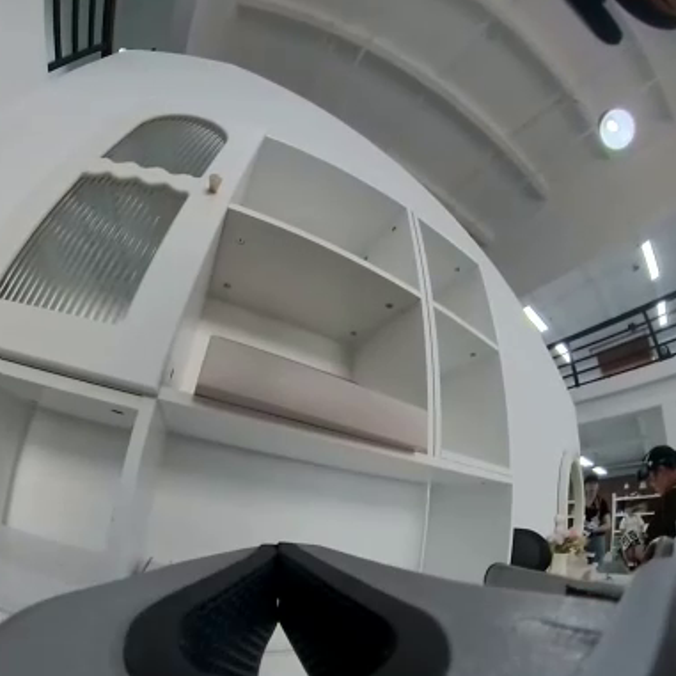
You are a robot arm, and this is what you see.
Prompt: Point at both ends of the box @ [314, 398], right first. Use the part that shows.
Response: [429, 435] and [201, 364]

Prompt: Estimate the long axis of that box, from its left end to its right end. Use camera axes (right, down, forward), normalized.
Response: [0.84, 0.35, 0.41]

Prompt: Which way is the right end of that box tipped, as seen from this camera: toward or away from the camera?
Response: away

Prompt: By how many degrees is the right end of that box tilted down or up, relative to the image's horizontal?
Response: down by 17°

